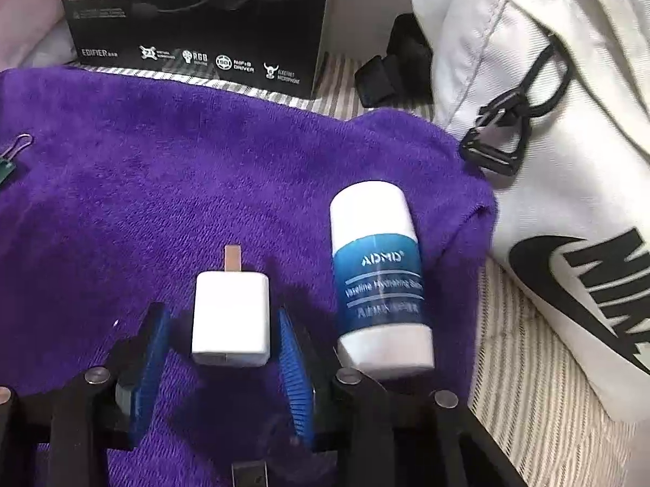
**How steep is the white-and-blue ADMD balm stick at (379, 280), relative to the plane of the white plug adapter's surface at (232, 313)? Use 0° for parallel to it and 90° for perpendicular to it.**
1°.

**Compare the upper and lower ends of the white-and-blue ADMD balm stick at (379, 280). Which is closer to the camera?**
The lower end.

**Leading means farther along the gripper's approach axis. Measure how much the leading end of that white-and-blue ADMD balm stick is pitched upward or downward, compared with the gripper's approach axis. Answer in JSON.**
{"direction": "up", "degrees": 42}

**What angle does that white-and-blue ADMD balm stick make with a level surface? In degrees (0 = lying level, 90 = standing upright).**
1°.

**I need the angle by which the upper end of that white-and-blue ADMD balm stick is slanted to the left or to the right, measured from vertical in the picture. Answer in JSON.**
{"direction": "left", "degrees": 9}

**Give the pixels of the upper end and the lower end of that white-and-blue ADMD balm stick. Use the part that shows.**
(359, 182) and (391, 380)

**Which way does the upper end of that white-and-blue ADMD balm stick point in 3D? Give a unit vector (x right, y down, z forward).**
(-0.11, -0.86, 0.50)

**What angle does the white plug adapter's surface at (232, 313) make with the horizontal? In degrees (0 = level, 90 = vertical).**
2°.

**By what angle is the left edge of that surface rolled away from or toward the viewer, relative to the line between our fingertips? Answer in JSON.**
{"direction": "away", "degrees": 3}

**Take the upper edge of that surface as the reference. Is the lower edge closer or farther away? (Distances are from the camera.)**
Closer.

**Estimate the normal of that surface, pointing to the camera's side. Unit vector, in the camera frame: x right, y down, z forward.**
(0.20, -0.51, -0.84)

